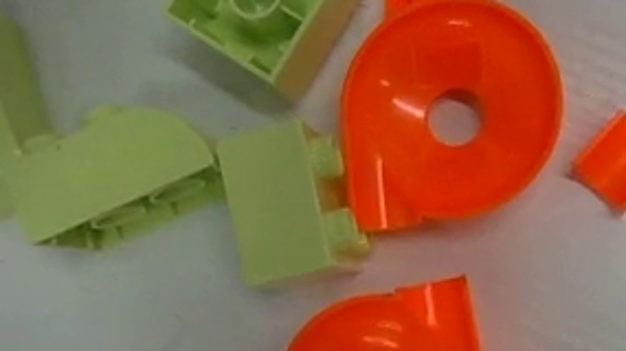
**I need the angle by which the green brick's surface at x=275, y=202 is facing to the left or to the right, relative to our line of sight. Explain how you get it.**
Normal (right, down, forward): x=-0.25, y=-0.11, z=-0.96
Result: 17° left

